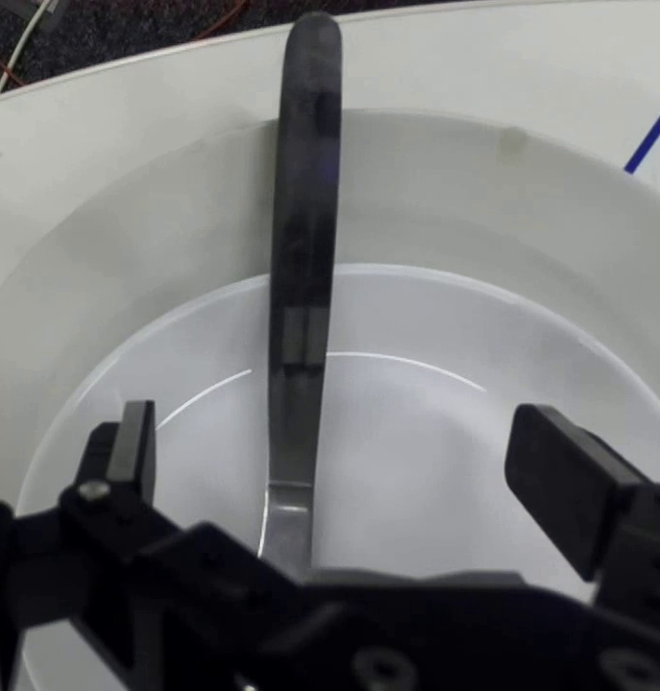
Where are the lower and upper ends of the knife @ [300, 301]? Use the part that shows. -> [283, 572] and [317, 13]
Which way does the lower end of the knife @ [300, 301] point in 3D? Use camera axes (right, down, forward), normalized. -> x=-0.07, y=0.95, z=0.32
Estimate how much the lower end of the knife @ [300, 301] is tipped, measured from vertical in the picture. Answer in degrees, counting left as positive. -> 3
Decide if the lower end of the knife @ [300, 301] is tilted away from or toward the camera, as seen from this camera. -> Away
